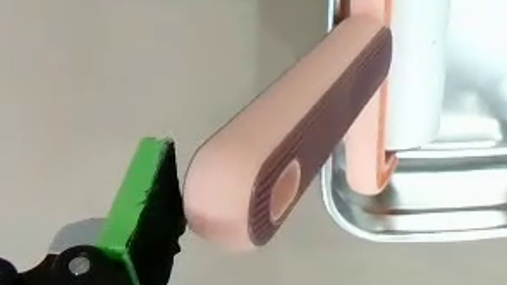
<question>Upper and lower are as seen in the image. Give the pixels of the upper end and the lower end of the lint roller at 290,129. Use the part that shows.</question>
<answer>383,23 and 196,233</answer>
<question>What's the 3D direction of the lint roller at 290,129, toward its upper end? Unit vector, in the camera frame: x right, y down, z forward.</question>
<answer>x=0.46, y=-0.48, z=0.74</answer>
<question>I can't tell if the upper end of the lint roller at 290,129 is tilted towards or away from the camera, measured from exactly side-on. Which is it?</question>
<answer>away</answer>
